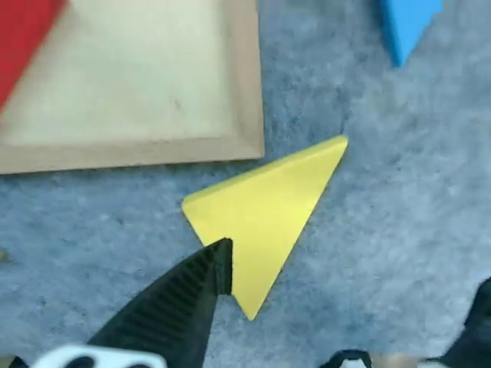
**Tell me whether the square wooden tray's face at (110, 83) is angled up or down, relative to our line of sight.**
Down

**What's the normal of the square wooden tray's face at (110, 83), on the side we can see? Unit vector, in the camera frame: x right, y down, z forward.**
[-0.03, 0.38, -0.92]

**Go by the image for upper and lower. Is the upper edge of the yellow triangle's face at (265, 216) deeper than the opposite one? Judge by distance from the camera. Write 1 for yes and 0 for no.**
0

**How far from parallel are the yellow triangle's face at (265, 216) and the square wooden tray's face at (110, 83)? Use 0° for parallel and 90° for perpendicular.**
1 degree

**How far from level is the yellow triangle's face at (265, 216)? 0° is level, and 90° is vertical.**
2 degrees

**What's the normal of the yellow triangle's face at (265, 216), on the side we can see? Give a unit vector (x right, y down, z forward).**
[-0.02, 0.40, -0.92]

